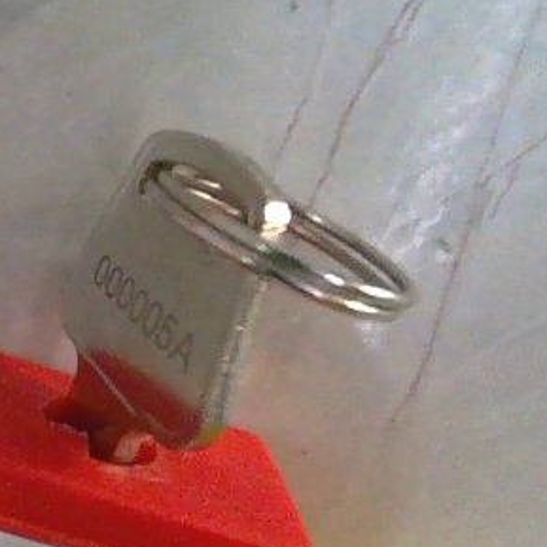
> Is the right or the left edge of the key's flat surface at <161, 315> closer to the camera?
right
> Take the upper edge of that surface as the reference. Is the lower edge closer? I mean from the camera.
yes
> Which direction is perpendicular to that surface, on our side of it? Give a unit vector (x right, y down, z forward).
x=-0.57, y=-0.15, z=-0.80
